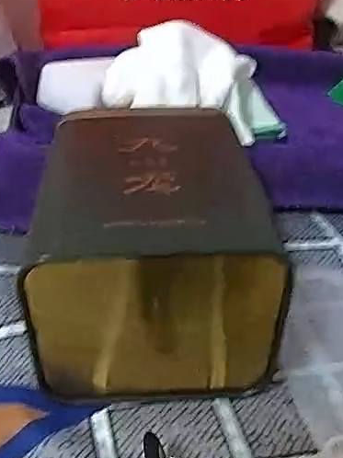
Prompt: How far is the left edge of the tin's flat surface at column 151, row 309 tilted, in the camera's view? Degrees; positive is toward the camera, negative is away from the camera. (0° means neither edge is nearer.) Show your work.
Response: Normal (right, down, forward): [0.06, 0.54, -0.84]
Result: 3

